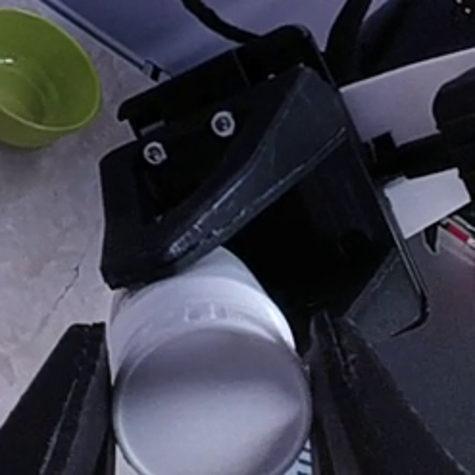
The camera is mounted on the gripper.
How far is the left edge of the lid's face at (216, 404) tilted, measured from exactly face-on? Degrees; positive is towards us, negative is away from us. 3
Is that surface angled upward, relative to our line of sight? No.
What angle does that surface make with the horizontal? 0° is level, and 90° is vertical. 57 degrees.
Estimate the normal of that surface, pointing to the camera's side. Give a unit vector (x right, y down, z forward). (0.08, 0.22, -0.97)
